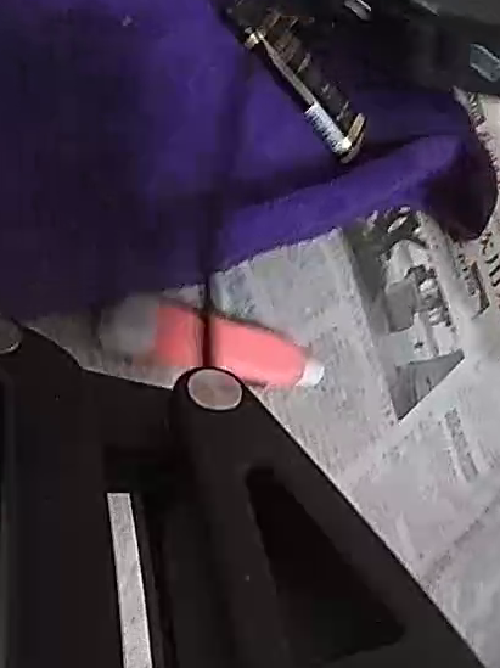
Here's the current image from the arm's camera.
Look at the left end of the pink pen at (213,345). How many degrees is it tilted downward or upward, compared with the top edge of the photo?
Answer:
13 deg upward
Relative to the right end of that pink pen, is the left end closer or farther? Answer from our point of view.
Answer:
Closer
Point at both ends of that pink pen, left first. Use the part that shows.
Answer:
(101,318) and (325,369)
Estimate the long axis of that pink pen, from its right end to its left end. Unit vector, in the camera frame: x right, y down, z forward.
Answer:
(-0.73, -0.20, -0.65)
